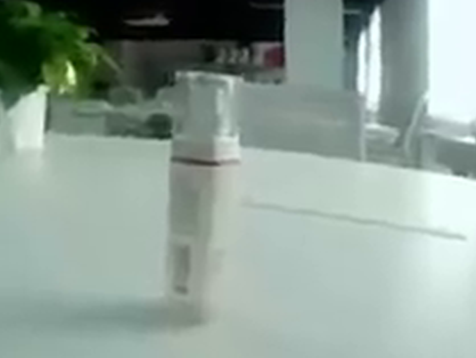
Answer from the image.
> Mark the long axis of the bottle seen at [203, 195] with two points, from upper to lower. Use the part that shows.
[212, 73] and [189, 317]
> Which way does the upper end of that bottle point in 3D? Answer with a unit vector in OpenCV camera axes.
(0.11, -0.99, -0.10)
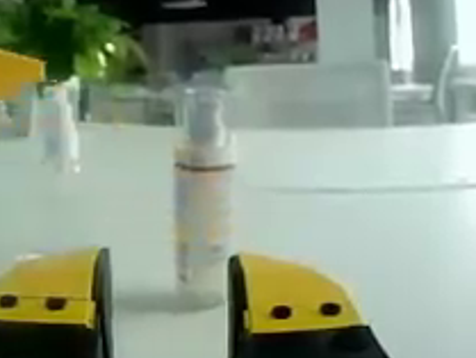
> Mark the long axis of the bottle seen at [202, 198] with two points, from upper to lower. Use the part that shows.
[206, 88] and [196, 306]
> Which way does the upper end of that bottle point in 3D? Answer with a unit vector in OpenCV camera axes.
(0.04, -0.99, -0.16)
